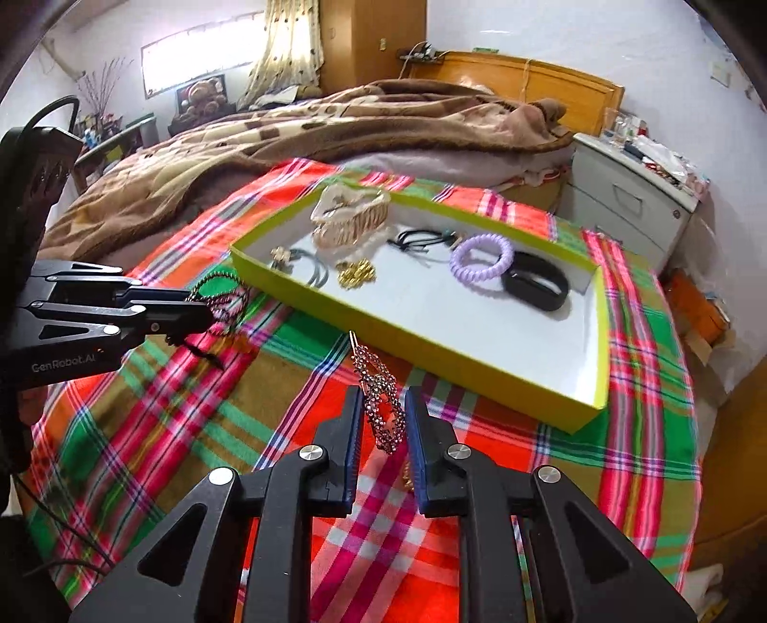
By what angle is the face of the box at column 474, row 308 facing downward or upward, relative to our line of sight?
44 deg upward
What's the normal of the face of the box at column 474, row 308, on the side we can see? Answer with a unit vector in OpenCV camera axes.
x=0.02, y=-0.67, z=-0.74
